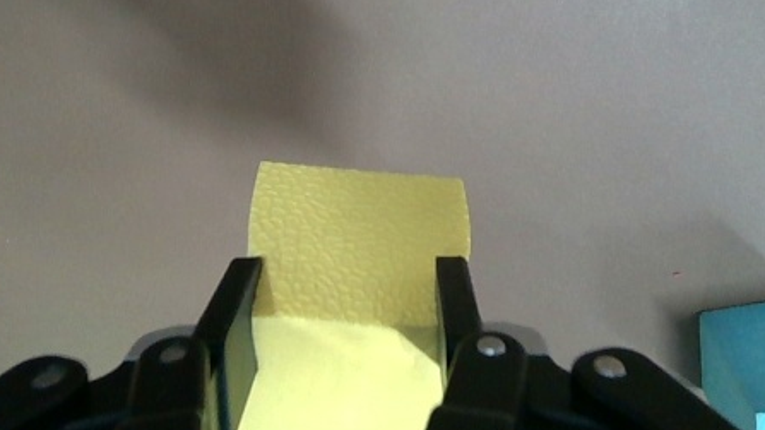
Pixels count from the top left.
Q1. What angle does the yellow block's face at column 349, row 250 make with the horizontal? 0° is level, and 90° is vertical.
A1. 81 degrees.

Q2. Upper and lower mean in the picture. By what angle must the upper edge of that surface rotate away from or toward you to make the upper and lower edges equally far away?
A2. Turn it 41 degrees toward me.

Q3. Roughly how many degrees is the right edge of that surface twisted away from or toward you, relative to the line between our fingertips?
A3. 7 degrees away.

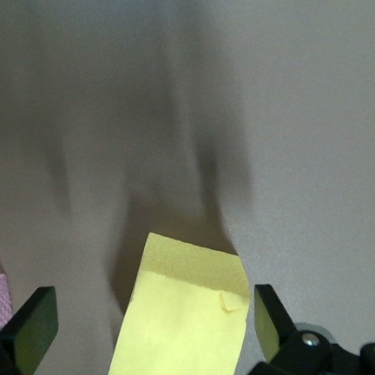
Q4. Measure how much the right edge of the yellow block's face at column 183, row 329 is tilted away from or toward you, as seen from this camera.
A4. 1 degree toward.

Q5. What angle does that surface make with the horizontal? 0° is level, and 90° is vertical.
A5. 9 degrees.

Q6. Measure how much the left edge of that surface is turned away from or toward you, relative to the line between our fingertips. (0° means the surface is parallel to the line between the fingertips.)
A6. 2 degrees away.

